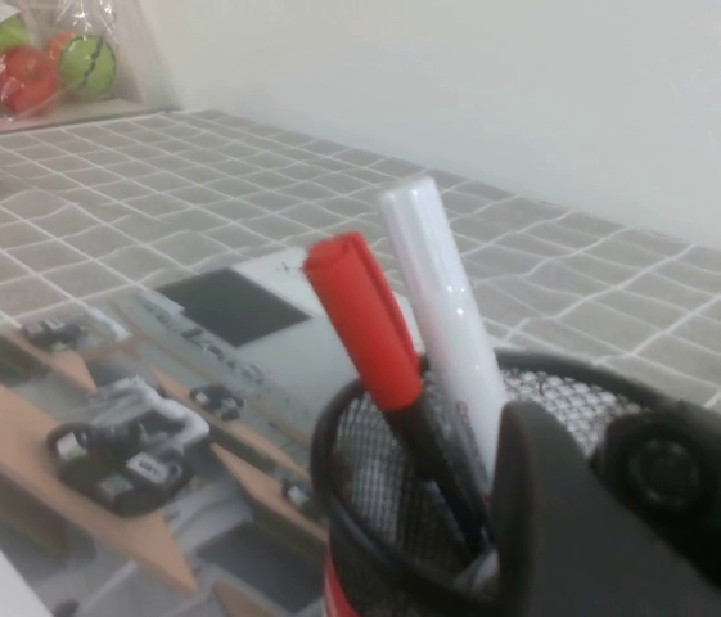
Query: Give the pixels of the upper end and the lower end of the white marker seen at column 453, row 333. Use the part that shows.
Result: column 403, row 183 and column 505, row 489
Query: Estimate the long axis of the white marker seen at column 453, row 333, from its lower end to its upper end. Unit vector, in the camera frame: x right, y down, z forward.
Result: [-0.33, -0.91, -0.26]
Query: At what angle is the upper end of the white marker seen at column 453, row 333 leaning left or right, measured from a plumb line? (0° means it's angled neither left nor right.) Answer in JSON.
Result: {"direction": "left", "degrees": 25}
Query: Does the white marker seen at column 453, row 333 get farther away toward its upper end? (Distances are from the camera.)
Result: no
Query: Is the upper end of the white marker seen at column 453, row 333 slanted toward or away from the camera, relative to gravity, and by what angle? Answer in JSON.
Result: {"direction": "away", "degrees": 3}
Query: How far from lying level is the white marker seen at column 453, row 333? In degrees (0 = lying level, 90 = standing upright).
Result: 65°
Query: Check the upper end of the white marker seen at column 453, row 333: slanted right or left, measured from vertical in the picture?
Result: left
